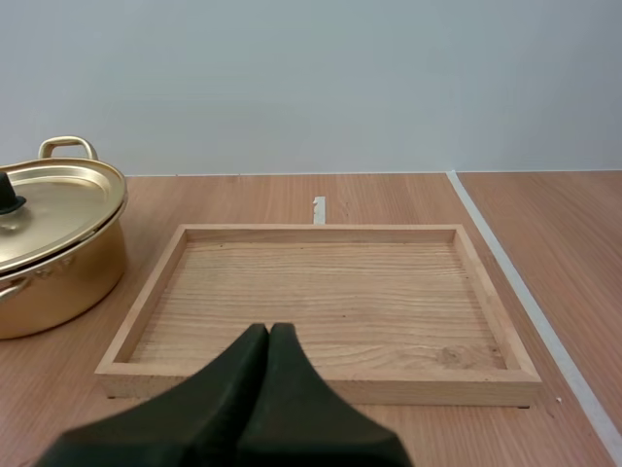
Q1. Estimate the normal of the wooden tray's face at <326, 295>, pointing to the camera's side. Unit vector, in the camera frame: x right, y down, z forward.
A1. [-0.03, -0.81, -0.59]

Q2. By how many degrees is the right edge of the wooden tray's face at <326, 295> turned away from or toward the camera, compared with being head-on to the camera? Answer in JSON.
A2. {"direction": "none", "degrees": 0}

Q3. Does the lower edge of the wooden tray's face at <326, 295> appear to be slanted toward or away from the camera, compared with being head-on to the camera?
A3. toward

